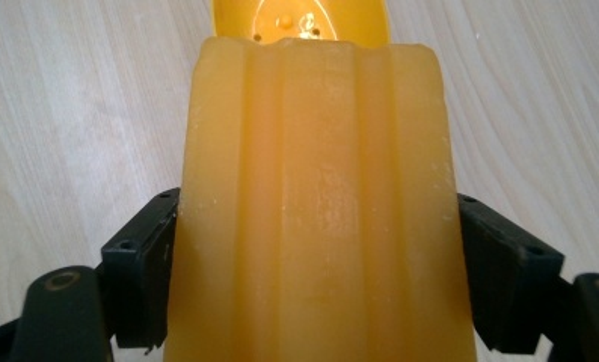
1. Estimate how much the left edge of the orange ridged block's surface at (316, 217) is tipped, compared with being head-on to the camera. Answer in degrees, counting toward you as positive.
7
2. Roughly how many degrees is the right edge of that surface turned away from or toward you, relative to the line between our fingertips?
0°.
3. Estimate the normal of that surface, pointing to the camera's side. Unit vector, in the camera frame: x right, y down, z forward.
(0.08, -0.21, -0.97)
